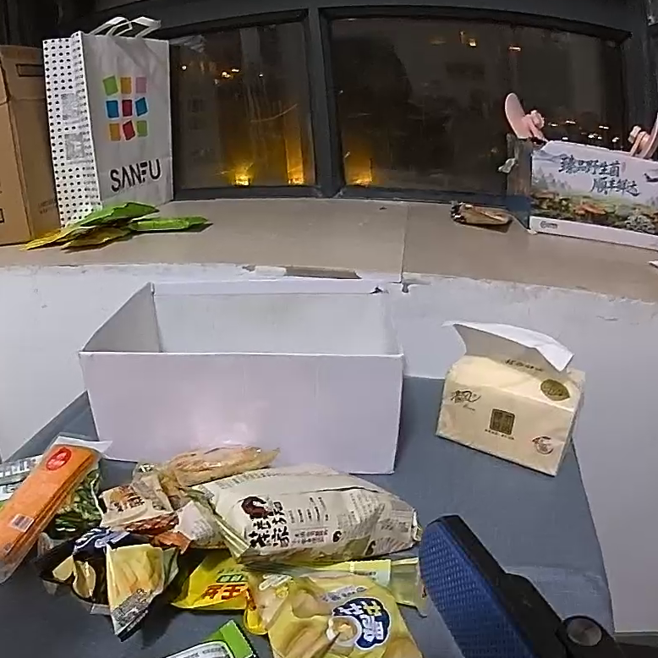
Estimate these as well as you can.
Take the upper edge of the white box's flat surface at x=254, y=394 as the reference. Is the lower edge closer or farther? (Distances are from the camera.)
Farther

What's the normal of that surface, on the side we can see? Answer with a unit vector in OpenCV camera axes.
[-0.01, 0.40, -0.92]

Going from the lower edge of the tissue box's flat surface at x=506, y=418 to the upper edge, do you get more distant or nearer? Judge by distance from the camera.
Nearer

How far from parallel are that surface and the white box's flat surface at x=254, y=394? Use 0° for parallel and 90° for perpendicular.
32 degrees

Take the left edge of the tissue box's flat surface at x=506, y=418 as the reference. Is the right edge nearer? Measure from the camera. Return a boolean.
True

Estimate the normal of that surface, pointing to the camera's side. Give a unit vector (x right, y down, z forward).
[-0.53, 0.31, -0.79]

